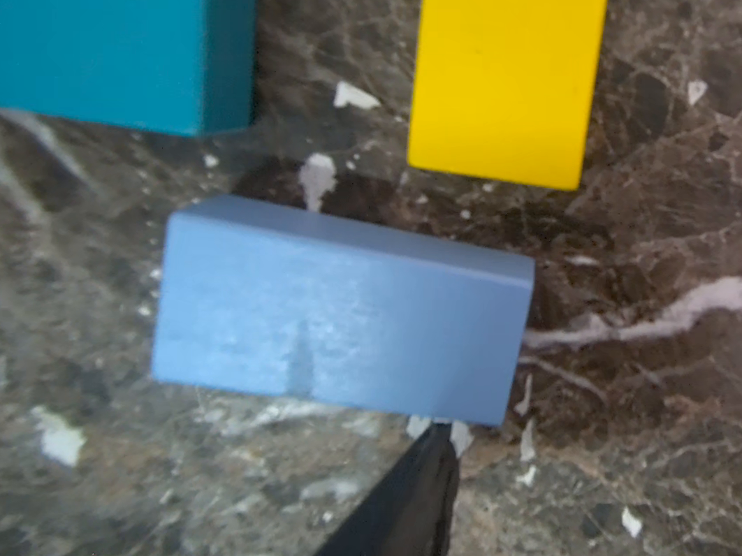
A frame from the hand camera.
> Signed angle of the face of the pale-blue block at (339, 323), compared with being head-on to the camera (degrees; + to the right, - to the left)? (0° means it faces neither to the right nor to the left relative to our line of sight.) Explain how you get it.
Normal (right, down, forward): (-0.29, 0.31, -0.90)
Result: -21
